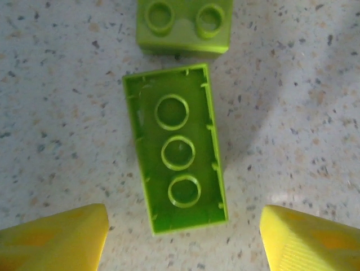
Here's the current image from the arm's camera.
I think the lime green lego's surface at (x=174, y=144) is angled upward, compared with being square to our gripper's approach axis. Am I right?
yes
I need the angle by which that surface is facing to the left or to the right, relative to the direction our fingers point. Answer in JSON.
{"direction": "right", "degrees": 7}
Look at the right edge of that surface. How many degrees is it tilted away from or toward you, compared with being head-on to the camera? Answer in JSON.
{"direction": "away", "degrees": 4}
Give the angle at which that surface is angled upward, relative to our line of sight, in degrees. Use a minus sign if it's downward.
-13
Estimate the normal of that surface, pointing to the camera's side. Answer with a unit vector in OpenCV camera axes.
x=0.09, y=0.18, z=-0.98
